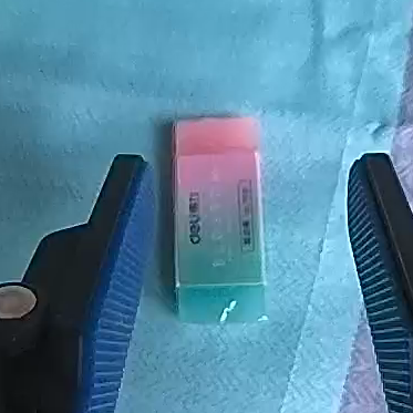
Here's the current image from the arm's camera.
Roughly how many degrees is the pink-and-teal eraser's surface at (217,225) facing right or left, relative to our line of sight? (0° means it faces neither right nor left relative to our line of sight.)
9° left
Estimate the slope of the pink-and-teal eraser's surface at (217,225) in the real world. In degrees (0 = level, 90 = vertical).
2°
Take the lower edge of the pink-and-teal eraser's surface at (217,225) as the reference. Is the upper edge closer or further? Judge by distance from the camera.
further
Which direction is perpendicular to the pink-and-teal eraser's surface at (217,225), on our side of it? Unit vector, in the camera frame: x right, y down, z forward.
(-0.17, -0.26, -0.95)
